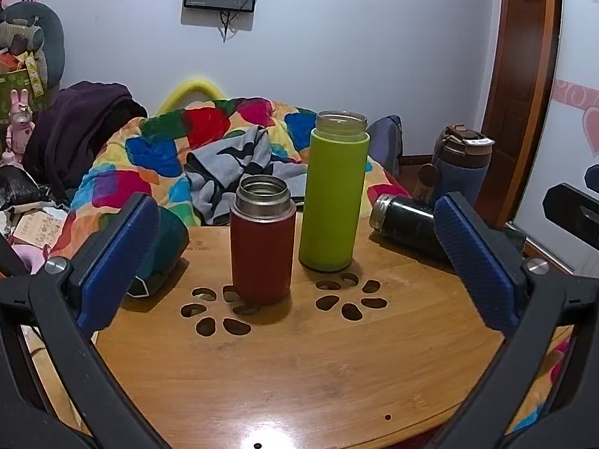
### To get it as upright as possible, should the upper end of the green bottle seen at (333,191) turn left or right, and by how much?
Turn it right by 2 deg

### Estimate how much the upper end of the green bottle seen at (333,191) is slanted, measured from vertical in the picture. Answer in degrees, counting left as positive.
-6

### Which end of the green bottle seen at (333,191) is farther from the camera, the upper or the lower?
The lower end

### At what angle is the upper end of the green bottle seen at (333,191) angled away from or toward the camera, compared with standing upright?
Away from the camera by 1 deg

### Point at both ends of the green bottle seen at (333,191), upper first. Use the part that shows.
(340,111) and (324,271)

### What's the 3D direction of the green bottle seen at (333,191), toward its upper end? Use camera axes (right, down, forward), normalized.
[0.06, -0.86, -0.51]

